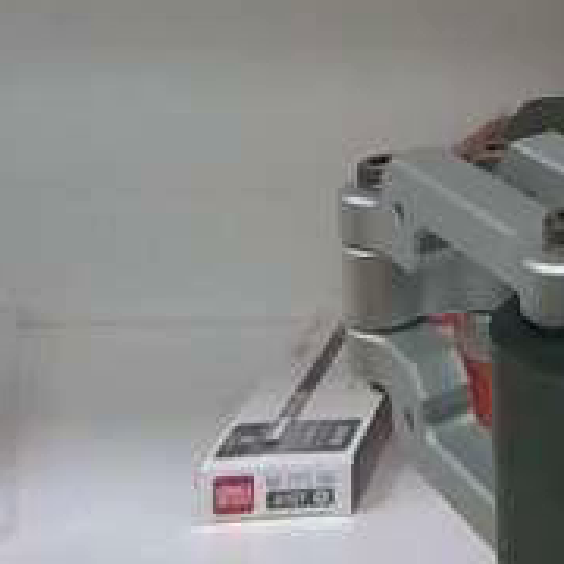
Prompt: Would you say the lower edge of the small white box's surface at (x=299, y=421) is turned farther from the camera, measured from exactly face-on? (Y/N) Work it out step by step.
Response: Normal (right, down, forward): x=-0.06, y=-0.93, z=-0.35
Result: N

